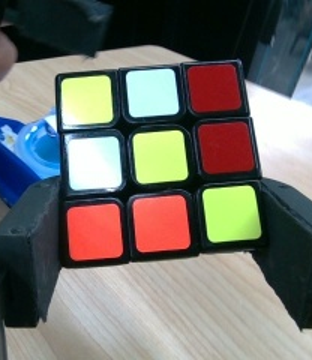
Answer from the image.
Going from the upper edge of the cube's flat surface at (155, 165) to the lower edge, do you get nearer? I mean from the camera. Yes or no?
yes

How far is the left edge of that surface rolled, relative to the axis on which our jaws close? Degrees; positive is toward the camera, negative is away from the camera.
-3

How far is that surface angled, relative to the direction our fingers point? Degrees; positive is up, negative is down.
34

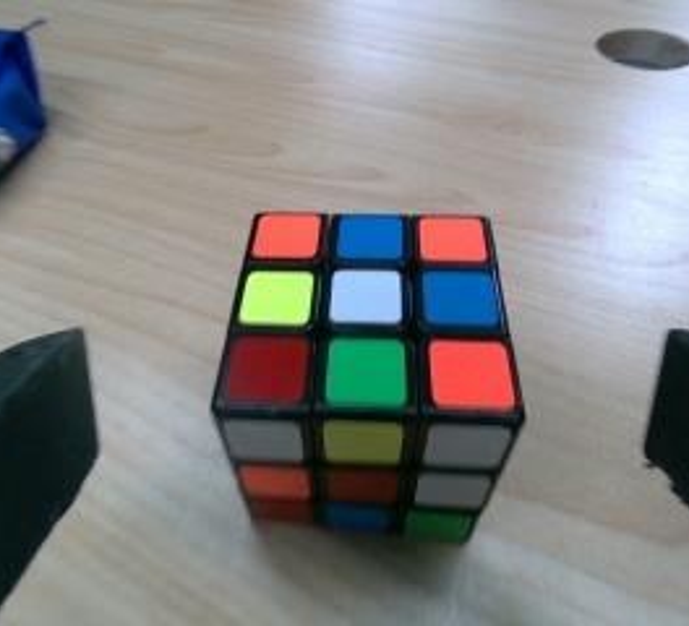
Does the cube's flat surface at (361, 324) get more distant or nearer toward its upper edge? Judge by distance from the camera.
more distant

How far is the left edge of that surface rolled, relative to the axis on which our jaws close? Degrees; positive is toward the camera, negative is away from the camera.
-4

